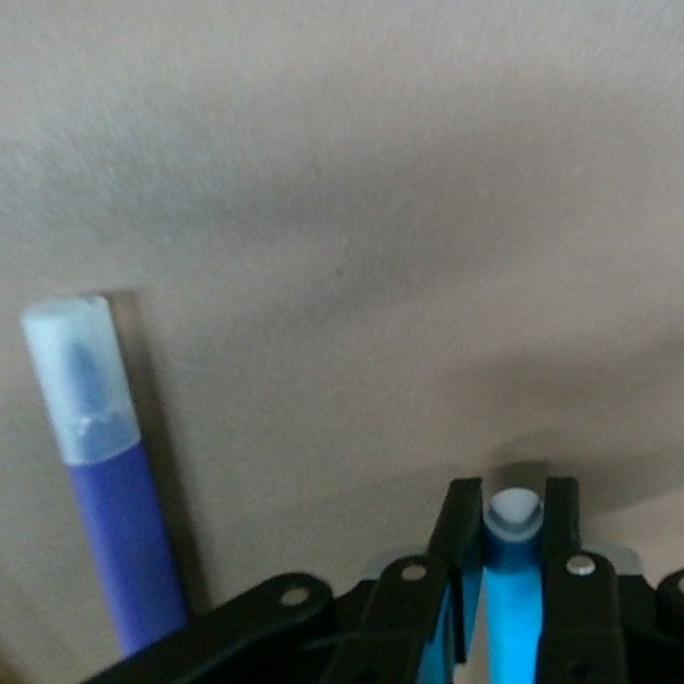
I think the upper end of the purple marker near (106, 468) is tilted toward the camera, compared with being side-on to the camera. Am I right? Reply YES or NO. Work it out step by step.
Ends: upper (61, 299); lower (152, 643)
Axis, lower to upper (right, down, forward): [-0.16, -0.94, -0.30]
Result: YES
